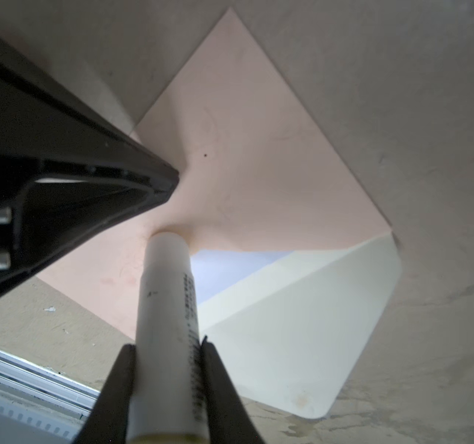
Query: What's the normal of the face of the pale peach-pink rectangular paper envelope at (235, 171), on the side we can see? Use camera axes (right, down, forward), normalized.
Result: [0.09, 0.54, -0.84]
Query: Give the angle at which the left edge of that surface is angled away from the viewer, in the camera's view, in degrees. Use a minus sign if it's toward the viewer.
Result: -6
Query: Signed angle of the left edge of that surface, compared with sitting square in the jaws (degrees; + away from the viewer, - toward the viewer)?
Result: 8
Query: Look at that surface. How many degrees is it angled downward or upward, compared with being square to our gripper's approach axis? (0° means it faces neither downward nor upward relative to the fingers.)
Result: downward by 6°
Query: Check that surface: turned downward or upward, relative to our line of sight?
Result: downward
